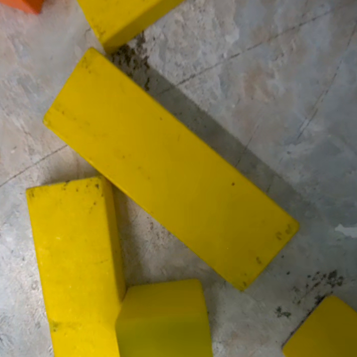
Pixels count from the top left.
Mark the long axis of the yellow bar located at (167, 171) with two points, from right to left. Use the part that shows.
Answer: (269, 262) and (67, 81)
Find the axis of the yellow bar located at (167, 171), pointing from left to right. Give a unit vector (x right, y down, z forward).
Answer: [0.76, 0.64, 0.09]
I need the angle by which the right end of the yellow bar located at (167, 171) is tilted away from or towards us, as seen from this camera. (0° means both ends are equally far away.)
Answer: 4 degrees away
